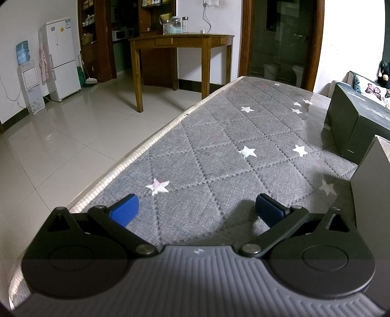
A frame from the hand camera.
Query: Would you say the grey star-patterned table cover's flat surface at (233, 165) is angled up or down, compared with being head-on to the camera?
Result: Up.
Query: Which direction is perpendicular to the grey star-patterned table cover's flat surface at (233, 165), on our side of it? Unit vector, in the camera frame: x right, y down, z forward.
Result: x=0.00, y=-0.77, z=-0.64
